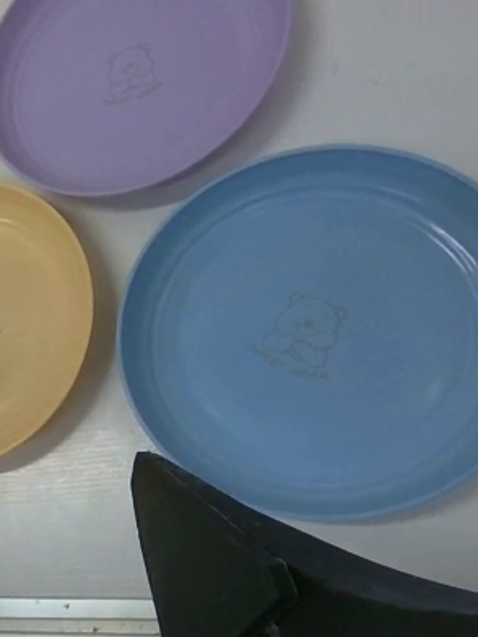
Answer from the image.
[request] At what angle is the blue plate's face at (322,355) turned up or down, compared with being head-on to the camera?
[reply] 11° up
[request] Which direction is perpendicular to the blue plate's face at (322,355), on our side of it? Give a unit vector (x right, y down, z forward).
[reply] x=-0.09, y=-0.24, z=-0.97
